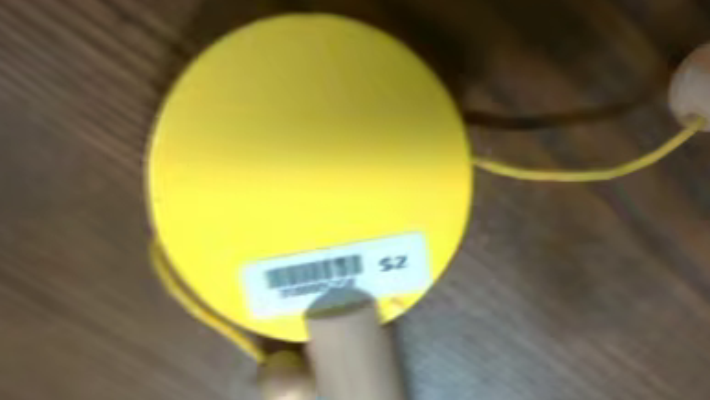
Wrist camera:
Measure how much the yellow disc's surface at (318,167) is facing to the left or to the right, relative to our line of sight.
0 deg
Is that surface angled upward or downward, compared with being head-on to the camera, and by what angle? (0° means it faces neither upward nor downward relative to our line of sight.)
Downward by 10 deg
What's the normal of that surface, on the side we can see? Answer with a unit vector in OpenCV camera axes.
x=0.06, y=0.22, z=-0.97
